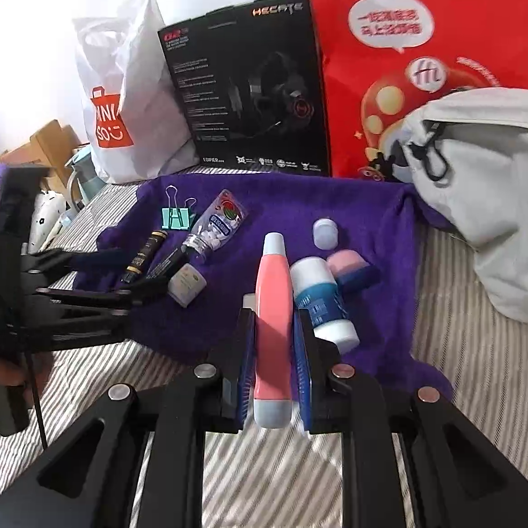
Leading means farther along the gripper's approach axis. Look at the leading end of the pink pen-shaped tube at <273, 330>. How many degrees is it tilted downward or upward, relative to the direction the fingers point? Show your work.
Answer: Ends: upper <273, 232>; lower <273, 428>
Axis, lower to upper (right, down, forward): (0.02, -0.90, 0.44)
Fingers: (0.03, -0.32, 0.95)
Result: 45 deg up
